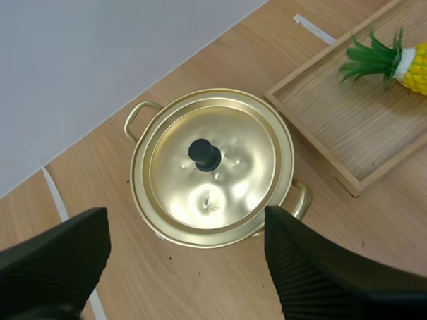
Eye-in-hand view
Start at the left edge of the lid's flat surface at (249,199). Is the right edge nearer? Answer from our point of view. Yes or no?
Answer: yes
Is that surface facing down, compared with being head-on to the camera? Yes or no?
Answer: no
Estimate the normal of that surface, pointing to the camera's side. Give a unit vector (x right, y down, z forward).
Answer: x=-0.27, y=-0.35, z=-0.90
